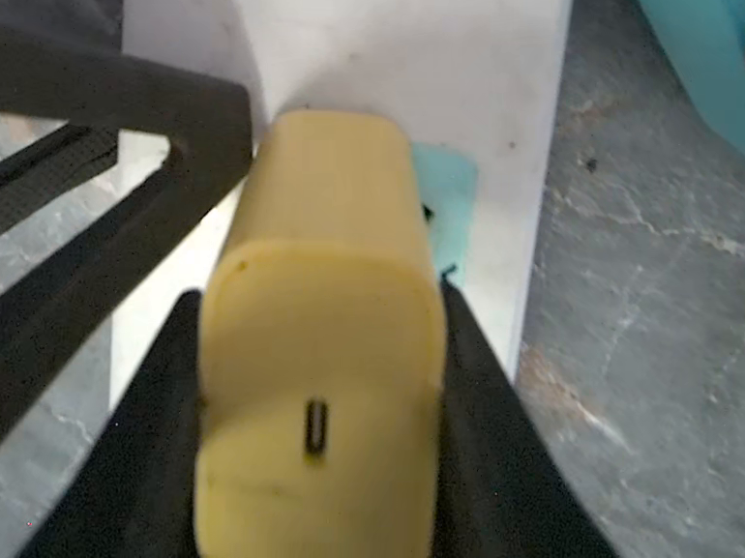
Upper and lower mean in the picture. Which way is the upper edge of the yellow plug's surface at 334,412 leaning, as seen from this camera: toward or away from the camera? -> Toward.
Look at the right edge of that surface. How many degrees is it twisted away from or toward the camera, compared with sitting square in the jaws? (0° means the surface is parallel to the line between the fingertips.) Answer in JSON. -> {"direction": "toward", "degrees": 3}
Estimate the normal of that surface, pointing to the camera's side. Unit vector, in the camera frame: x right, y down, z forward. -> [0.04, 0.45, -0.89]
